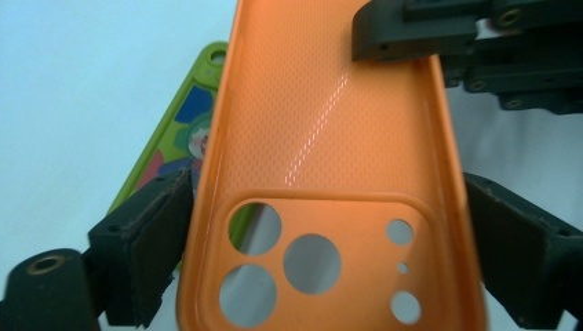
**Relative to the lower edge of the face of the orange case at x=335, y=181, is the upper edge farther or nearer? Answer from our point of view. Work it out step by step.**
Normal (right, down, forward): (-0.01, -0.36, -0.93)
Result: Farther.

